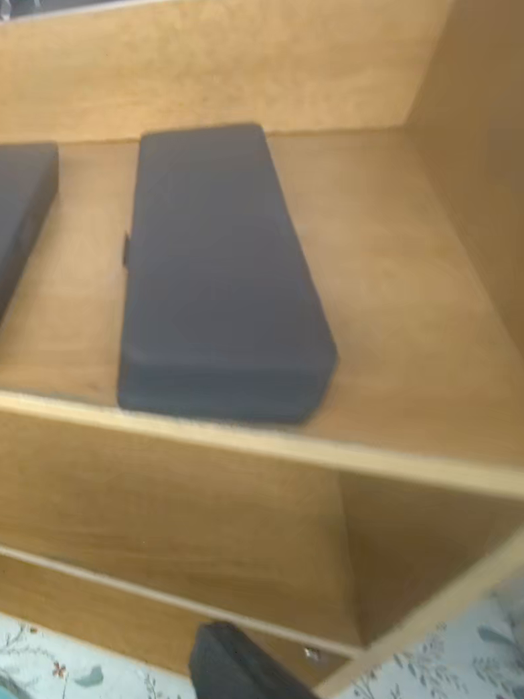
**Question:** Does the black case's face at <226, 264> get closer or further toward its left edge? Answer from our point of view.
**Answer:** closer

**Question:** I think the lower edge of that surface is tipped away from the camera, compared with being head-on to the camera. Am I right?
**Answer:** nope

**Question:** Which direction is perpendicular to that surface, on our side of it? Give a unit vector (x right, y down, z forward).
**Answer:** (0.20, -0.73, -0.65)

